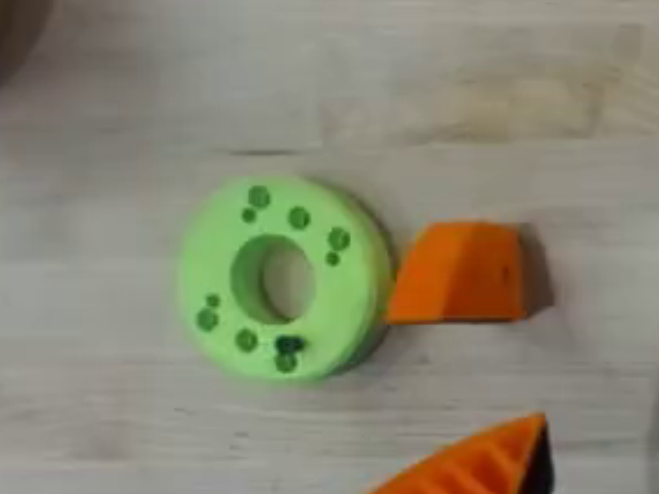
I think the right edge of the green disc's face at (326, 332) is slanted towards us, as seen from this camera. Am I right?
Yes.
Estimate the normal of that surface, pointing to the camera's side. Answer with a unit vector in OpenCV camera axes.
x=-0.50, y=-0.07, z=-0.86
